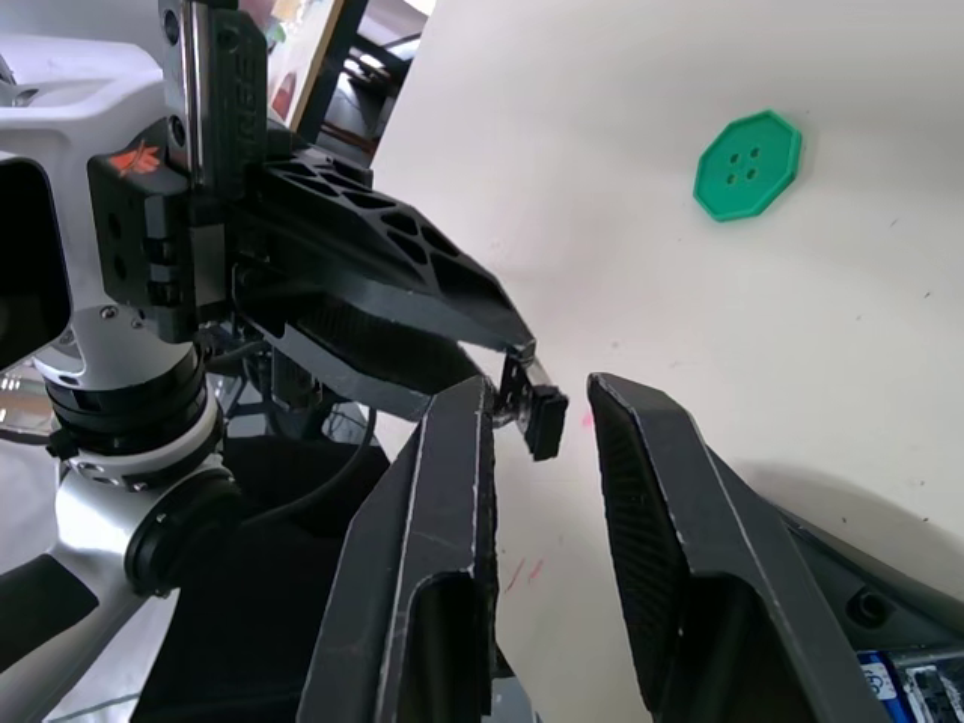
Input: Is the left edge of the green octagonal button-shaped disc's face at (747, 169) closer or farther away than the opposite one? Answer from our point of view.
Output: farther away
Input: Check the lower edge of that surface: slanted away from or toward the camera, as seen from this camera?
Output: toward the camera
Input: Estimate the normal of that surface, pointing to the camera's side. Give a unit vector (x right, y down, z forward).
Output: (-0.80, -0.20, -0.56)
